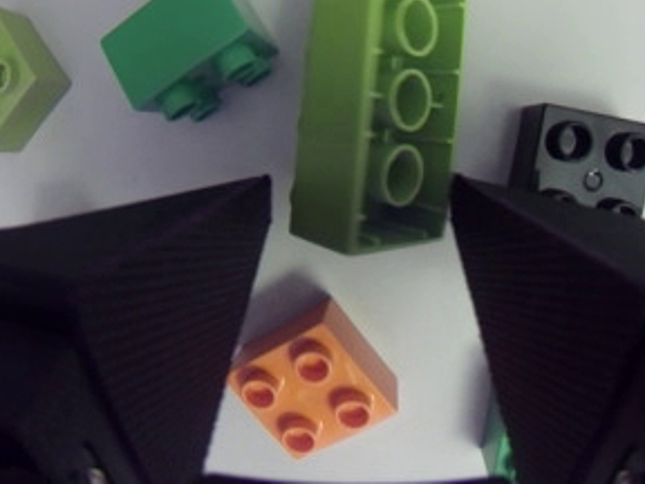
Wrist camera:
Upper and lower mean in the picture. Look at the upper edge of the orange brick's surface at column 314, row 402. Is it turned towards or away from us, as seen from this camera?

Towards

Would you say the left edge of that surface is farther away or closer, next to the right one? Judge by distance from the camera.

Farther away

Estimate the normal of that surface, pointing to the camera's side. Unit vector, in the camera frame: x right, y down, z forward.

x=-0.15, y=0.21, z=-0.97

